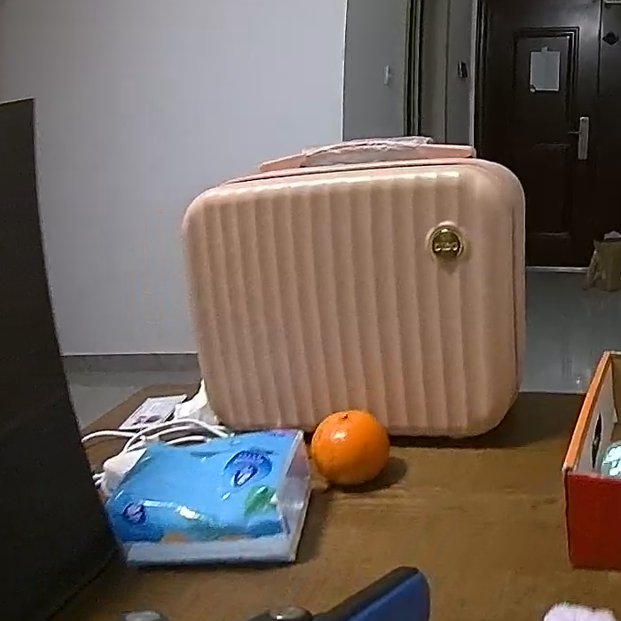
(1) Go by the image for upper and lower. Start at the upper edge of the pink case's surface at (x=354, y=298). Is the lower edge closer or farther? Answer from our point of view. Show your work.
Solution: Normal (right, down, forward): (-0.40, 0.25, -0.88)
Result: Farther.
